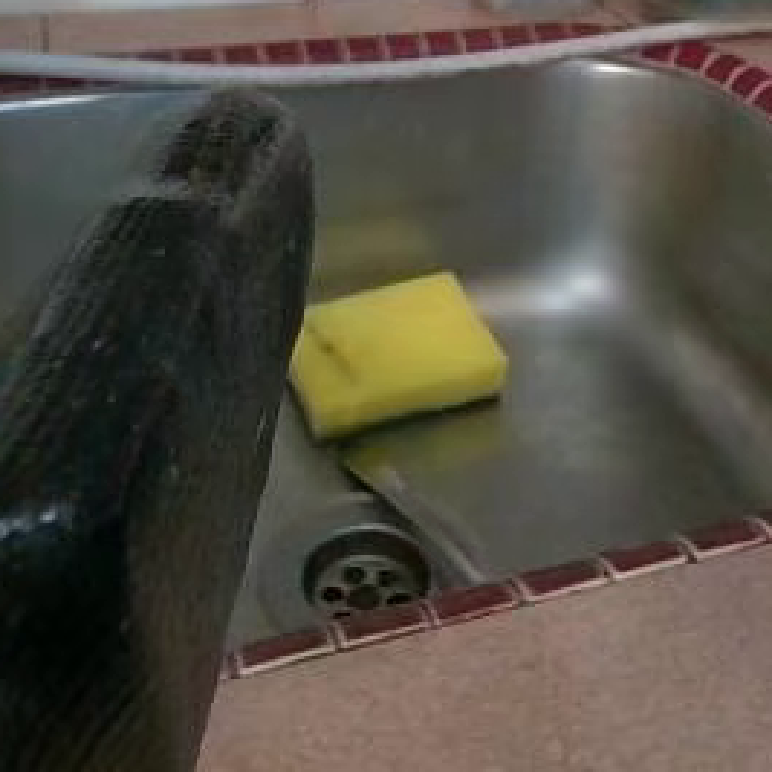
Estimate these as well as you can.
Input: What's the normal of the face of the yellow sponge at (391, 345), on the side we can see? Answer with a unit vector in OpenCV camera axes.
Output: [0.05, -0.62, -0.78]
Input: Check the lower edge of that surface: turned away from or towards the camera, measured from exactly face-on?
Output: Towards
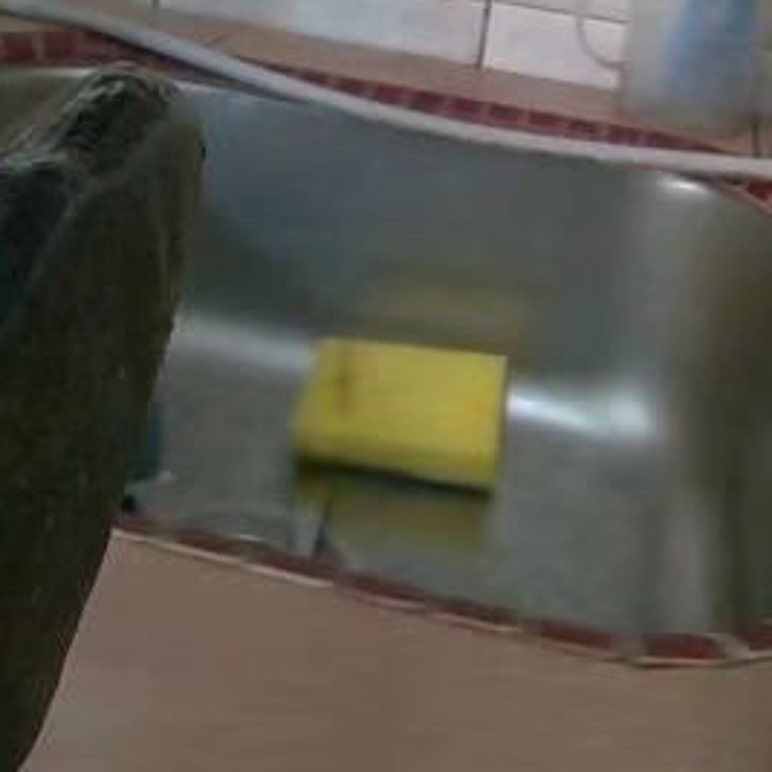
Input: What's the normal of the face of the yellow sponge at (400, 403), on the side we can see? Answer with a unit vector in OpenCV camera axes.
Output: [-0.02, -0.67, -0.74]
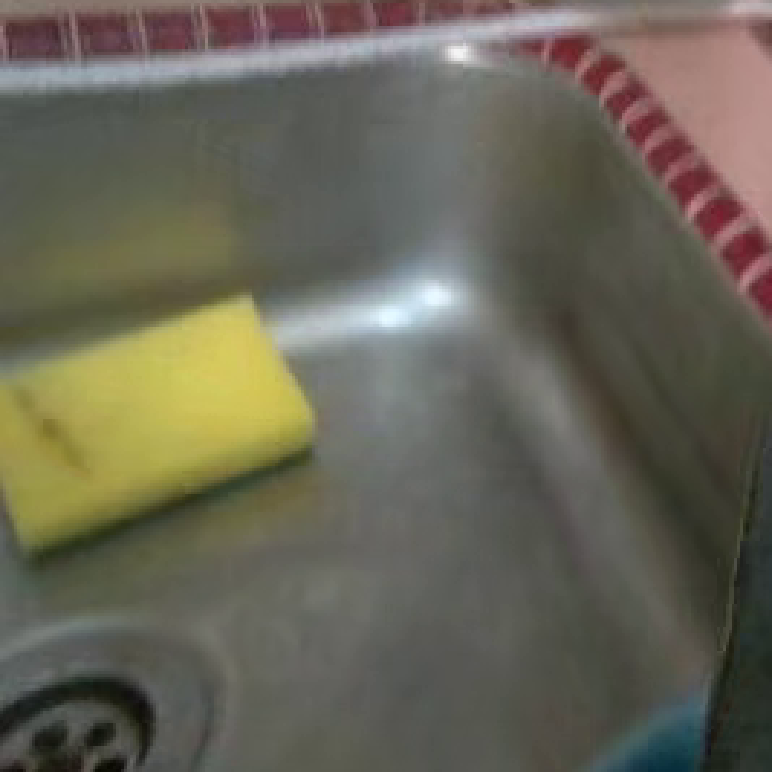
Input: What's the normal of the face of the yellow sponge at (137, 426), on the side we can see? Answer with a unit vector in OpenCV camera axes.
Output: [0.02, -0.48, -0.88]
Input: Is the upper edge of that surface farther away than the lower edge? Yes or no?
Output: Yes
